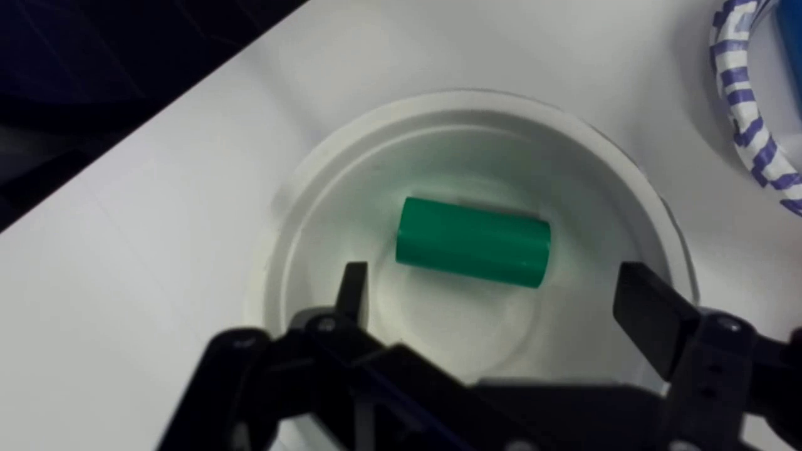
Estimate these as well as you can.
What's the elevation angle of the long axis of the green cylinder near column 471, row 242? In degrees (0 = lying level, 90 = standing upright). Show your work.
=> Ends: right column 548, row 258; left column 398, row 228
Axis, left to right (right, down, forward): [0.98, 0.19, -0.08]
Up: [-0.05, -0.04, -1.00]
Result: 1°
